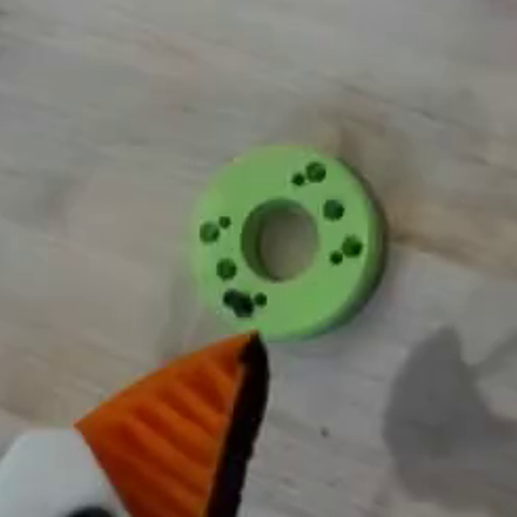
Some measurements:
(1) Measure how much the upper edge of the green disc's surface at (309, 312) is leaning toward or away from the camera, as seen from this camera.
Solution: 3 degrees away.
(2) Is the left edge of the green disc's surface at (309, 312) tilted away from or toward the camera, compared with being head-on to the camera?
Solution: Away.
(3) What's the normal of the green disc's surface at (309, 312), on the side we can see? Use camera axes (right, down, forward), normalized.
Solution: (-0.37, -0.12, -0.92)
